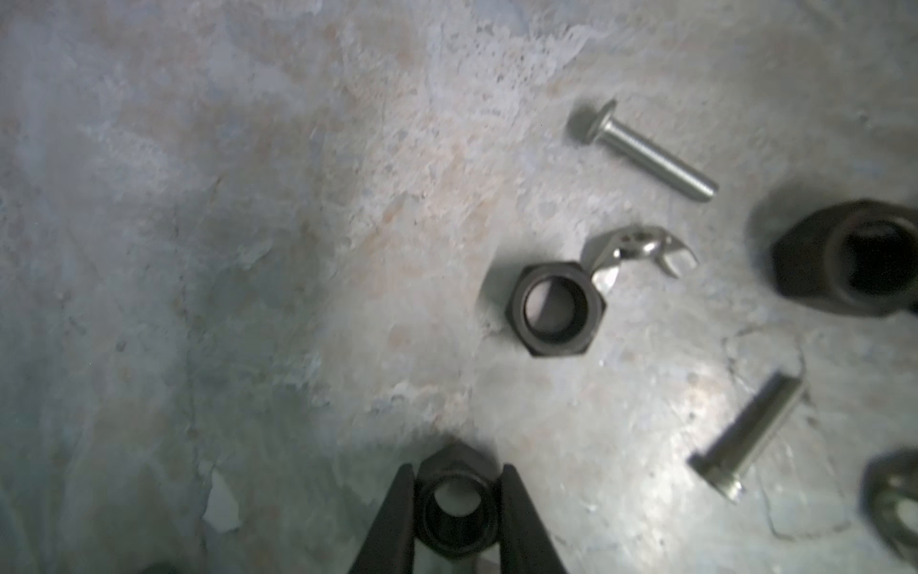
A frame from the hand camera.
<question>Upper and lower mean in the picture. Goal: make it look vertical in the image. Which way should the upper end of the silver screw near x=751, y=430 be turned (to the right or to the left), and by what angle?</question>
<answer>Turn it 39 deg to the left.</answer>
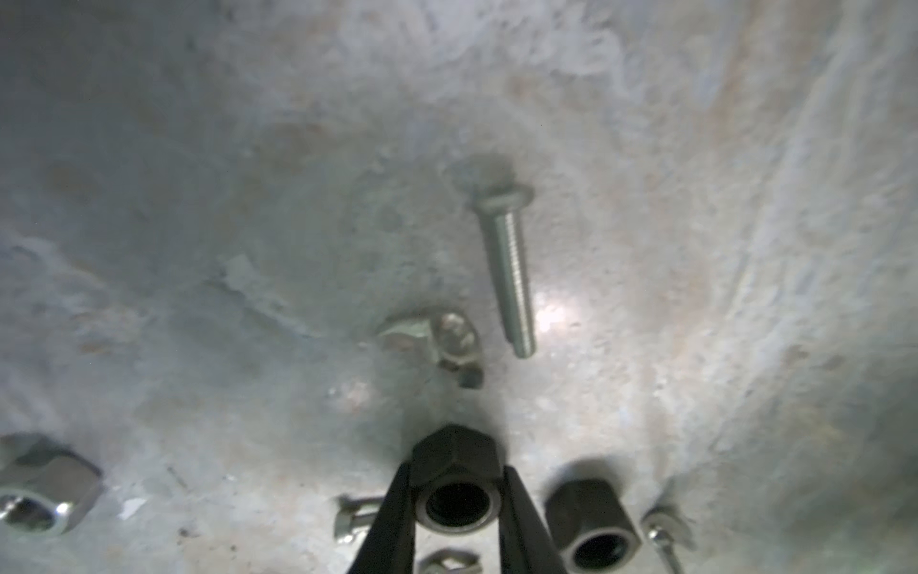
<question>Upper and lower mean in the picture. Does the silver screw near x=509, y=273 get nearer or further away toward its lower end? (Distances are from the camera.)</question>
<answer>Further away.</answer>
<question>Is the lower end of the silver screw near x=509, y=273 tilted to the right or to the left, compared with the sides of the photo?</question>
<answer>To the right.</answer>
